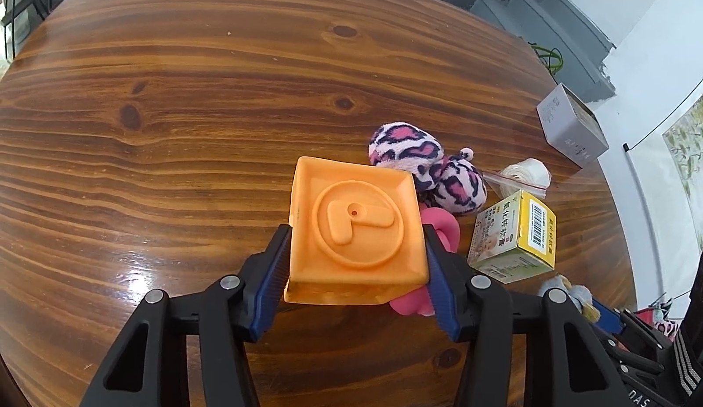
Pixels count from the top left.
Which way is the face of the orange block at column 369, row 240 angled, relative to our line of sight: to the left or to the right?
right
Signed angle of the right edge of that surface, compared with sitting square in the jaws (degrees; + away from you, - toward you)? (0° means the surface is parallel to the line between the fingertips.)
15
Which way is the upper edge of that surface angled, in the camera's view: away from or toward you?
away
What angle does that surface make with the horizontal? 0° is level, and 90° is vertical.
3 deg
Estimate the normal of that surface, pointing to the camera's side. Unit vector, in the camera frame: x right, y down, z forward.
(0.25, -0.40, -0.88)
